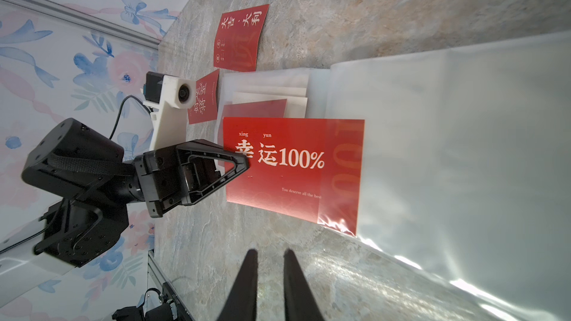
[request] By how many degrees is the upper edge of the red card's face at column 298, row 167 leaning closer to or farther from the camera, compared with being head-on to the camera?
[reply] closer to the camera by 14°
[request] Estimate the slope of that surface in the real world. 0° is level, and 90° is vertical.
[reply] 21°
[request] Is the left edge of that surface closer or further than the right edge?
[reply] further
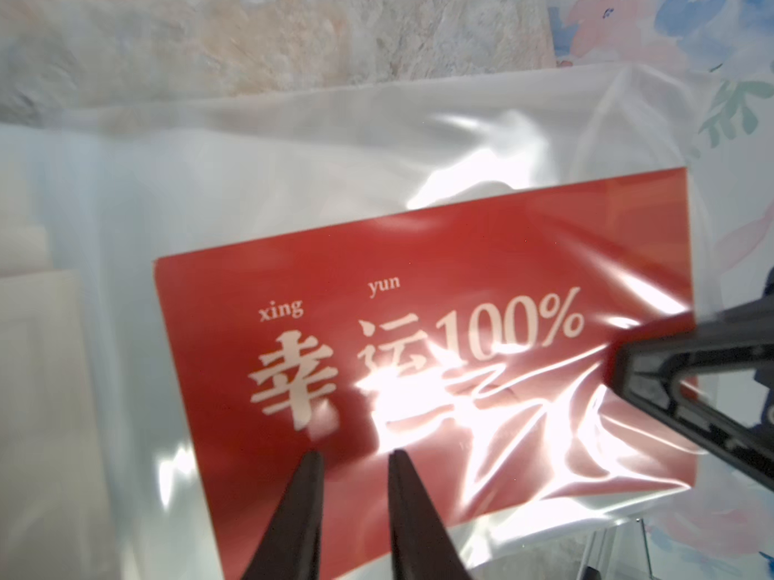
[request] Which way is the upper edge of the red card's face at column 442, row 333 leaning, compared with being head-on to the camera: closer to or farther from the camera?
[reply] closer to the camera
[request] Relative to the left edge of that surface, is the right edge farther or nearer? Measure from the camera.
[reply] farther
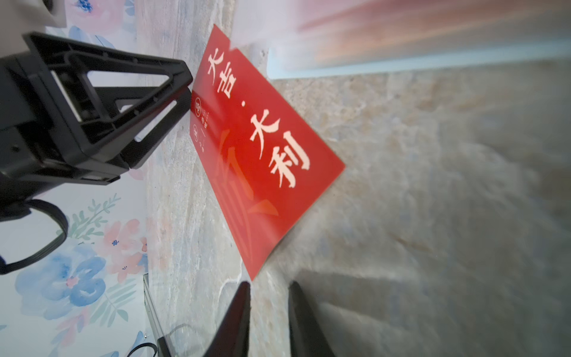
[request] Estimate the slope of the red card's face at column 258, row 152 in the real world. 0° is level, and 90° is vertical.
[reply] 1°
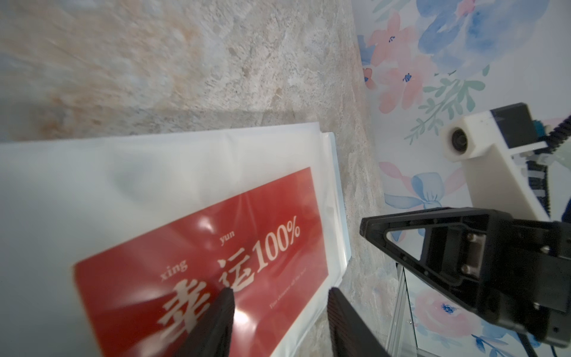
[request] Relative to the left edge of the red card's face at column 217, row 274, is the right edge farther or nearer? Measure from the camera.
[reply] farther
